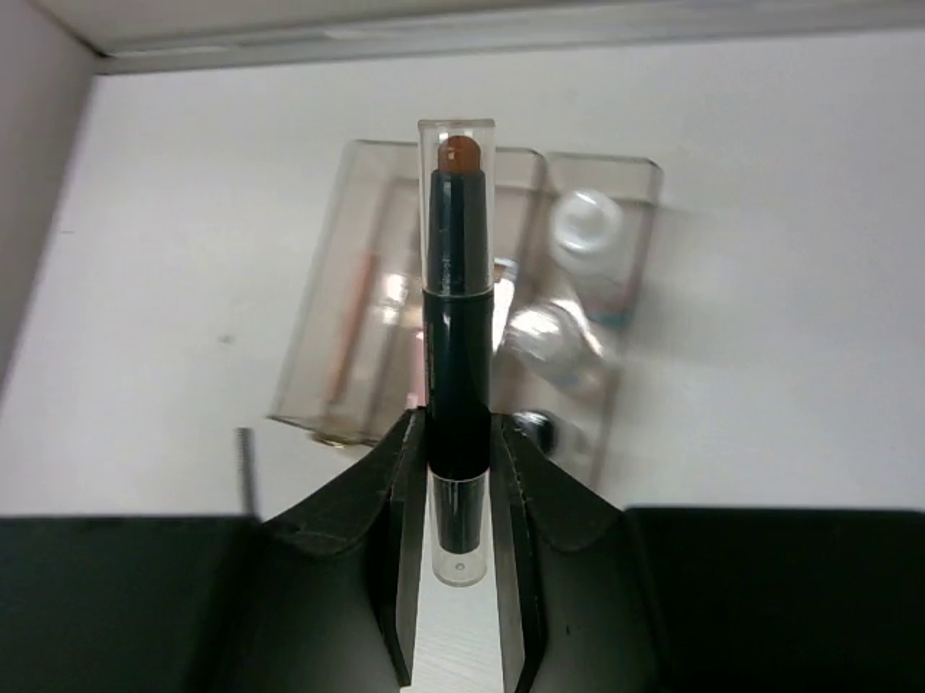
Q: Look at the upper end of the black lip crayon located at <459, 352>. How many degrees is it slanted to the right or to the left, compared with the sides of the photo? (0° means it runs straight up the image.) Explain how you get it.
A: Ends: upper <457, 121>; lower <460, 585>
Result: 0 degrees.
